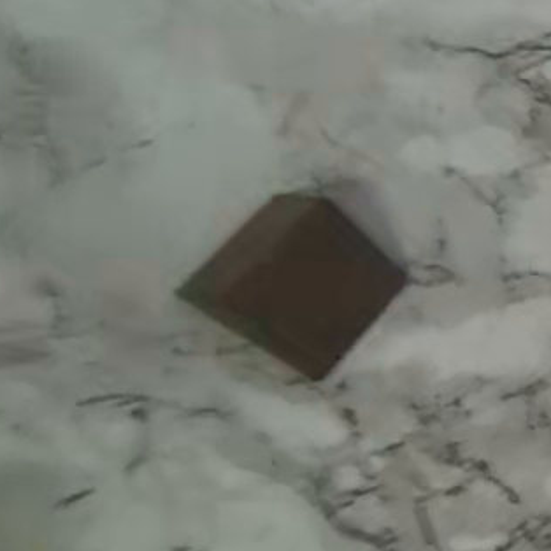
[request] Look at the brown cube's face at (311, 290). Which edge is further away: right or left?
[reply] The right edge
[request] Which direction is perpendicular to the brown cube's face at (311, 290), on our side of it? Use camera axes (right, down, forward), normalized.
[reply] (0.34, 0.06, -0.94)
